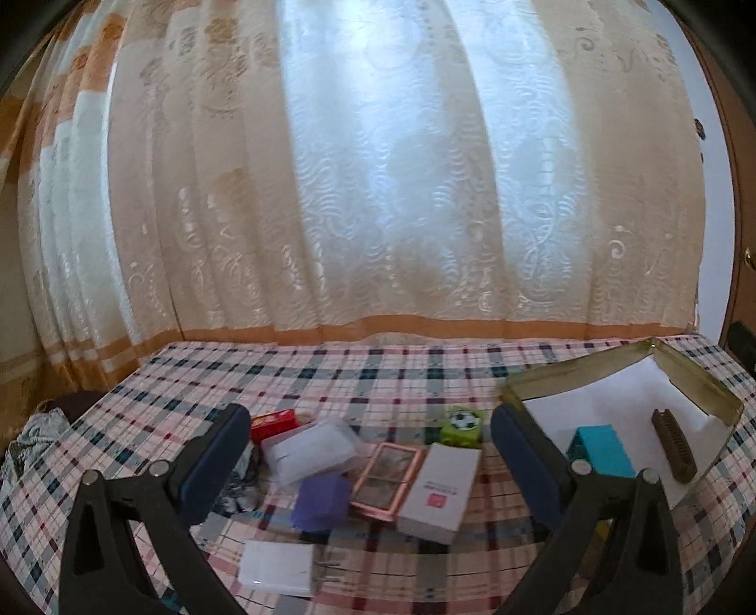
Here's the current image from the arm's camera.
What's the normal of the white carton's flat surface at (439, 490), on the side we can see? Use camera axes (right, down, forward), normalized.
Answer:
x=-0.07, y=-0.94, z=-0.33
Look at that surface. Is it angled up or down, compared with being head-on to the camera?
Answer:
up
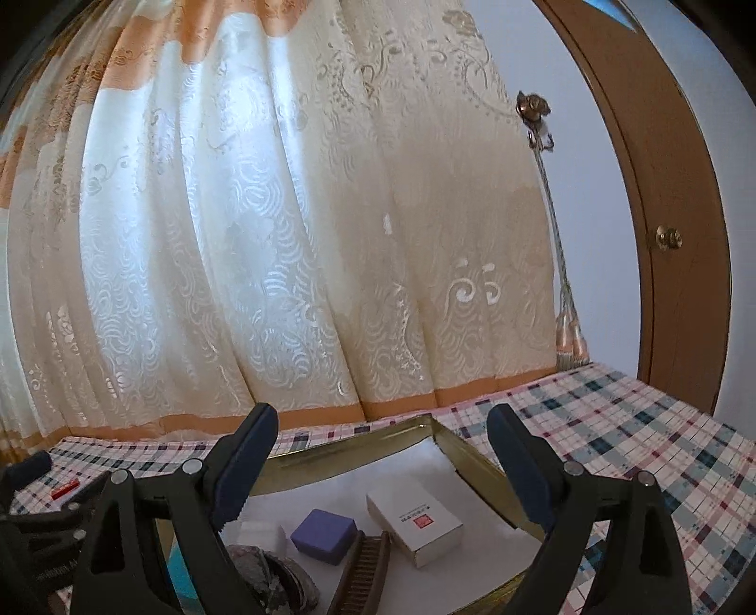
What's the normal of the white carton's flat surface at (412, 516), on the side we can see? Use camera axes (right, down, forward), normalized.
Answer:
x=-0.17, y=-0.97, z=-0.15
